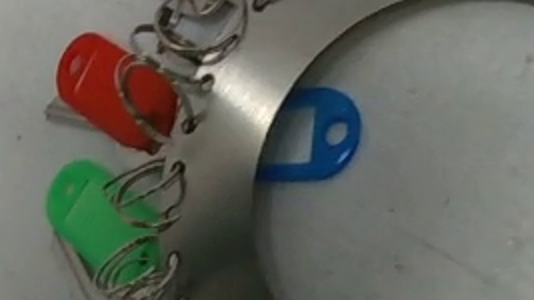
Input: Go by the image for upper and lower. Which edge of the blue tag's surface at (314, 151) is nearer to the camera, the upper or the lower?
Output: Lower.
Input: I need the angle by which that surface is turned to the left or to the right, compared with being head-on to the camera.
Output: Left by 29 degrees.
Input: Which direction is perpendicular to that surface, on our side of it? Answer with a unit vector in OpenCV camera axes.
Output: x=-0.52, y=-0.24, z=-0.82
